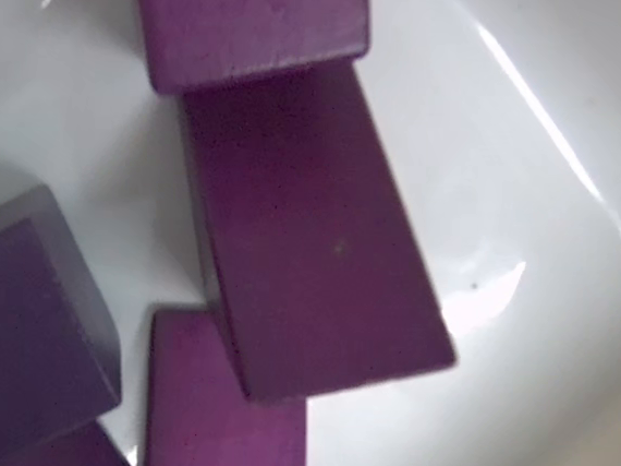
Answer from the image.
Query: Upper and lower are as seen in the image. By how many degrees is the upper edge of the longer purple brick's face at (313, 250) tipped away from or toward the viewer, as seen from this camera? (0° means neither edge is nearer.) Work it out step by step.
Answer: Normal (right, down, forward): x=0.14, y=-0.44, z=-0.89
Result: Away by 25 degrees.
